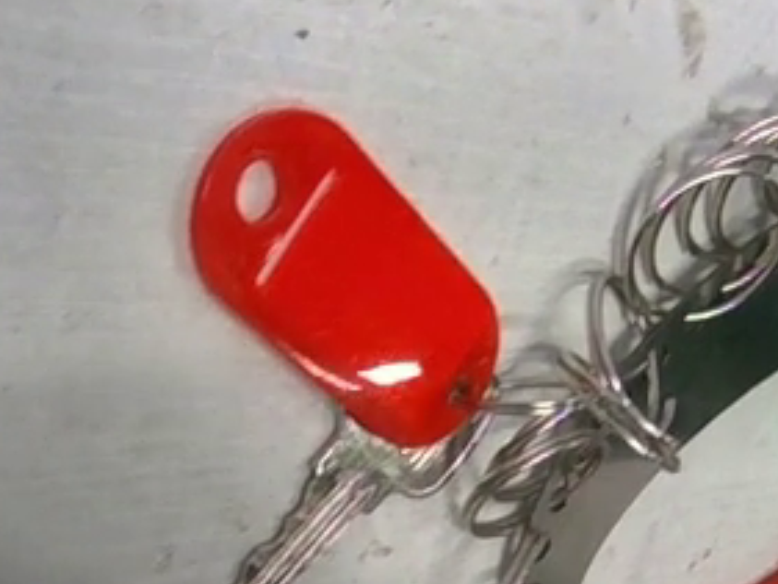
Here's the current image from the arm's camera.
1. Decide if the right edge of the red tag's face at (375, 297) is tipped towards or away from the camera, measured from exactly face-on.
Away from the camera.
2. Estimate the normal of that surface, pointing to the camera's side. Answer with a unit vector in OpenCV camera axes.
x=0.62, y=0.18, z=-0.76
